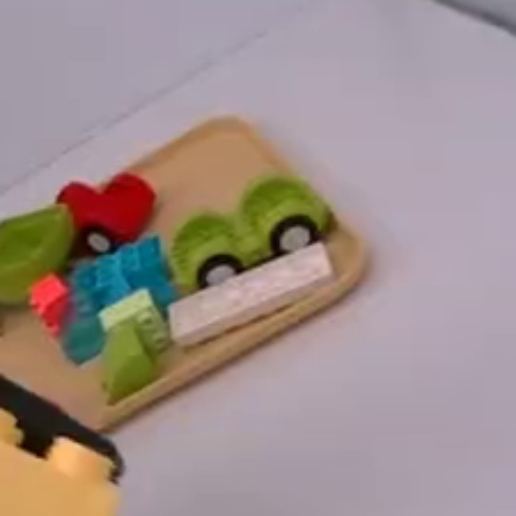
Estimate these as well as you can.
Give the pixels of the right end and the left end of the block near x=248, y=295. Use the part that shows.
x=330, y=260 and x=168, y=330
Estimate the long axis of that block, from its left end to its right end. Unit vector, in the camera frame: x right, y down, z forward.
[0.91, -0.40, -0.09]
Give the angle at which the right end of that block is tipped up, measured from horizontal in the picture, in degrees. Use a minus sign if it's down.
24
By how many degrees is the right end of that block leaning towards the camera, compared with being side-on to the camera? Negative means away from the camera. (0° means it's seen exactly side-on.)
7
